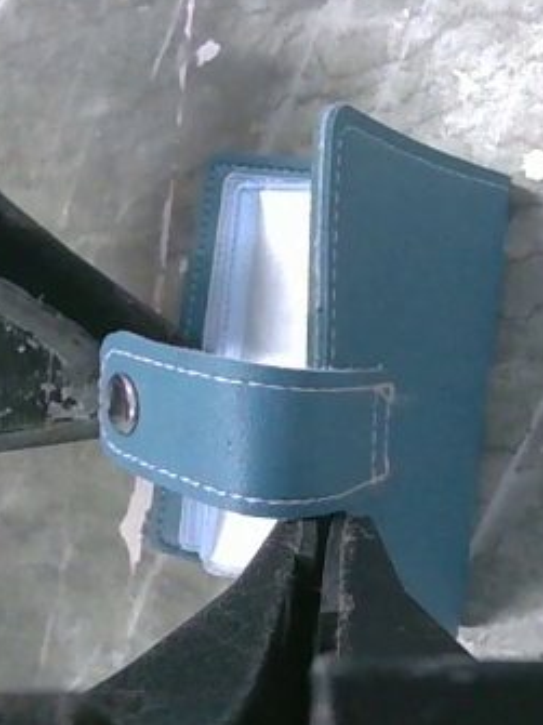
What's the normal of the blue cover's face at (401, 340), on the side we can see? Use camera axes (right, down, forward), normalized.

(0.79, 0.10, -0.60)

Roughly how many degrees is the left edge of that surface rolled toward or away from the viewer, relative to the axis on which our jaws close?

Toward by 58 degrees

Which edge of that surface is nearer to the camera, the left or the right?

Left

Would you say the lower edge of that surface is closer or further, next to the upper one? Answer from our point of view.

Further

